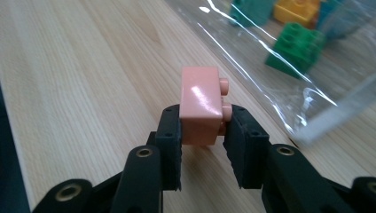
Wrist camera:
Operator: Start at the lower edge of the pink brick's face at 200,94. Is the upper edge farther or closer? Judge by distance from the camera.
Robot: farther
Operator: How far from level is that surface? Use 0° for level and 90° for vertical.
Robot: 7°
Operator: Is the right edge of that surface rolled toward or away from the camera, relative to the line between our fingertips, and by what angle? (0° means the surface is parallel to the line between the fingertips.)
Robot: 3° toward
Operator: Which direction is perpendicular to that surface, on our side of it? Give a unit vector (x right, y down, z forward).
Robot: (-0.05, -0.57, -0.82)
